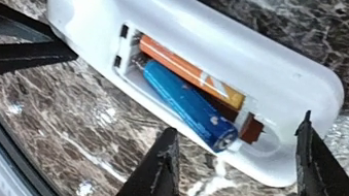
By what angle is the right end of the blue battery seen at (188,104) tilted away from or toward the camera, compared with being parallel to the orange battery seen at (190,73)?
6° toward the camera

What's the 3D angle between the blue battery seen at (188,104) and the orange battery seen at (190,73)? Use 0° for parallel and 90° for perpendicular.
12°

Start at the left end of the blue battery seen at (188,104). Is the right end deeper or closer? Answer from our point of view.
closer

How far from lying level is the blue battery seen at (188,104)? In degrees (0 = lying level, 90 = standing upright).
12°

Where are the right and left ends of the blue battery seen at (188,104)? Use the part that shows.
(231,144) and (147,63)

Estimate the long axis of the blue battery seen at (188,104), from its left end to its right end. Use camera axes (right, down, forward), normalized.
[0.64, 0.64, -0.43]

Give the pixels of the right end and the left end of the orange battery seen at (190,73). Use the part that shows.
(242,103) and (139,40)

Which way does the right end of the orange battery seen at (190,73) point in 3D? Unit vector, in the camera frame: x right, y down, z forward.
[0.79, 0.52, -0.34]

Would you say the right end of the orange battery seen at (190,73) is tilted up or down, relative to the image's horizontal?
down

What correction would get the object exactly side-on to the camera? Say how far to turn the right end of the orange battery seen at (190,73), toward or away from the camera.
turn it 20° away from the camera

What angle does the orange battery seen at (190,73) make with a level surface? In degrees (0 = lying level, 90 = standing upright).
1°

